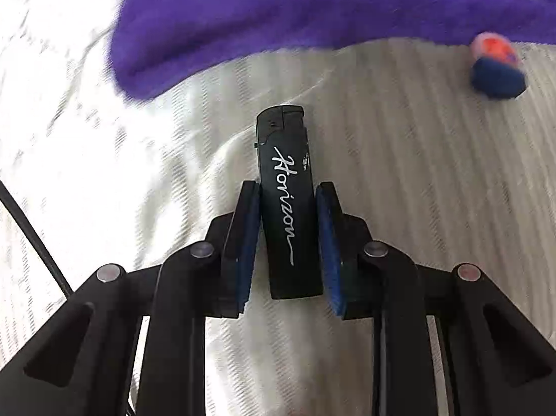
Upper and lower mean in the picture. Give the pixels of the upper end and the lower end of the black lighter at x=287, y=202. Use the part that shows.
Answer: x=277, y=106 and x=298, y=298
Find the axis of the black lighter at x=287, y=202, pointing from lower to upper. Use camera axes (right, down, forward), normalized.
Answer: x=-0.09, y=-0.99, z=0.11
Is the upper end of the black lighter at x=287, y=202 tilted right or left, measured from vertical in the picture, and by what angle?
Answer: left by 6 degrees
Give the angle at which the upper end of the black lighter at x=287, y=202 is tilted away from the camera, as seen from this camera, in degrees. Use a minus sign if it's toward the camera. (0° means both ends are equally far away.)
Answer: 8
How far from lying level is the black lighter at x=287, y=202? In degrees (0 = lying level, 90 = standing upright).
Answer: 1 degree
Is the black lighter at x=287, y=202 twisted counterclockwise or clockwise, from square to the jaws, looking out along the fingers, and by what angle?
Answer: counterclockwise by 8 degrees
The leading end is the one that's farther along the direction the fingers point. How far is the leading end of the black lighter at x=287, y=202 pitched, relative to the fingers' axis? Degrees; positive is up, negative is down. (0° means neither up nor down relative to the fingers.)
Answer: 51
